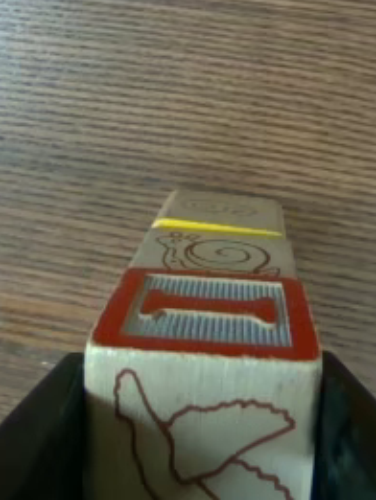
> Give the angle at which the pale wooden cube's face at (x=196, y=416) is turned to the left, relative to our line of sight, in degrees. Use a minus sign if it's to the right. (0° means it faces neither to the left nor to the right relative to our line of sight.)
3
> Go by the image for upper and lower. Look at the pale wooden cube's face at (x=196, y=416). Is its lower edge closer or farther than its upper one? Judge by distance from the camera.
farther
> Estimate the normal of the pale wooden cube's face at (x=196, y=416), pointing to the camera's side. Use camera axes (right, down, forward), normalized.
[-0.06, 0.29, -0.95]
